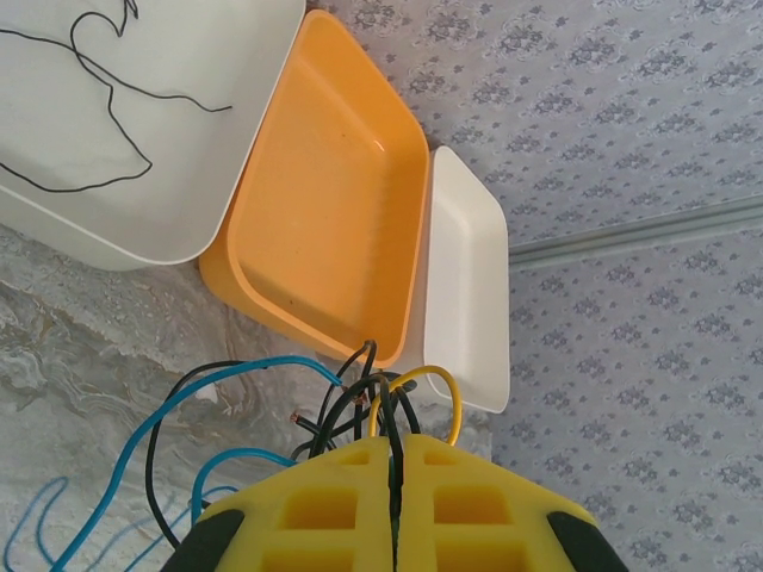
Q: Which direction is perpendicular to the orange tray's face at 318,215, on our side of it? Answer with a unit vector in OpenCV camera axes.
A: x=0.79, y=-0.15, z=-0.59
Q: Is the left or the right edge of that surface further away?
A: right
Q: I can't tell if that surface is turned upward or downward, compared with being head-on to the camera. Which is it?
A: up
